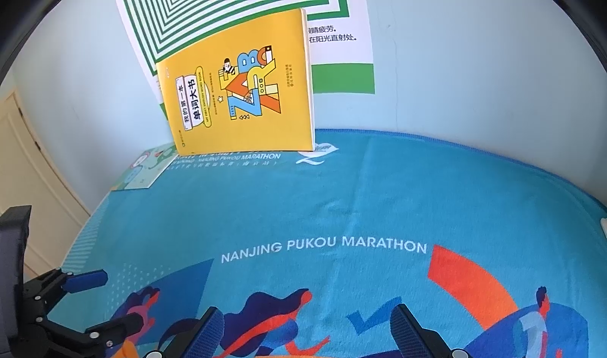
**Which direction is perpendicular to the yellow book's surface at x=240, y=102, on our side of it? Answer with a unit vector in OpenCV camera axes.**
x=-0.39, y=0.38, z=-0.84

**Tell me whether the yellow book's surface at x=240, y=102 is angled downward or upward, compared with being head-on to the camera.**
Downward

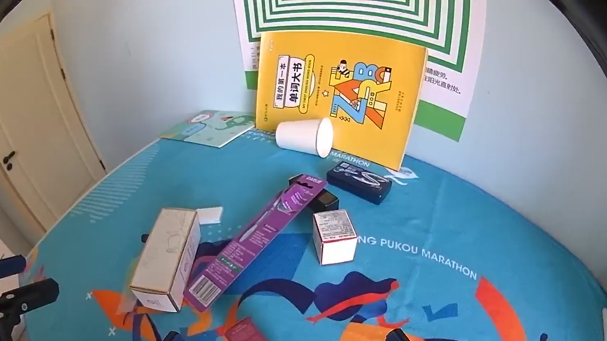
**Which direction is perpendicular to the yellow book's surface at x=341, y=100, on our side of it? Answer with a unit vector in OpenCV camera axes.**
x=-0.53, y=0.21, z=-0.82

